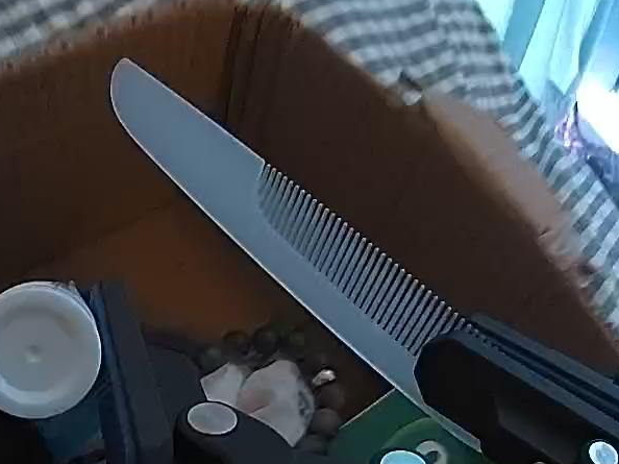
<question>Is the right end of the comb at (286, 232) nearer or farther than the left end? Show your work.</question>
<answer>Ends: right (455, 394); left (108, 75)
Axis, left to right (right, down, forward): x=0.71, y=0.62, z=-0.35
Result: Nearer</answer>
